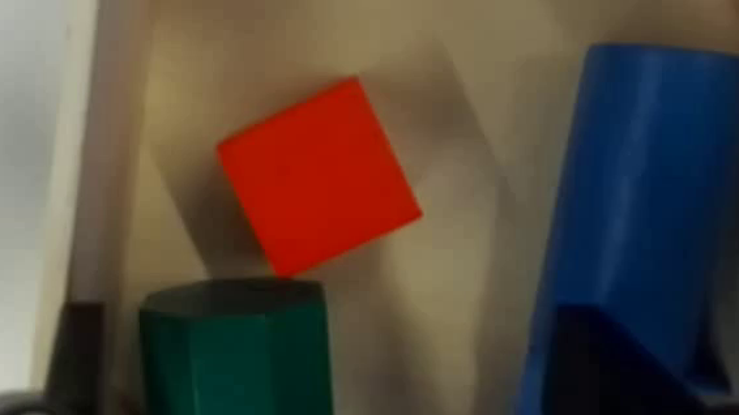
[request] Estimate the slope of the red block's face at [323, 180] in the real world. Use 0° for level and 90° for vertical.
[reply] 2 degrees.
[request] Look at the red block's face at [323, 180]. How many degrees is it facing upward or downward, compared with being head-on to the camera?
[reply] Down by 4 degrees.
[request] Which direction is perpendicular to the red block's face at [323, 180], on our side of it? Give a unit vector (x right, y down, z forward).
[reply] [0.08, 0.11, -0.99]
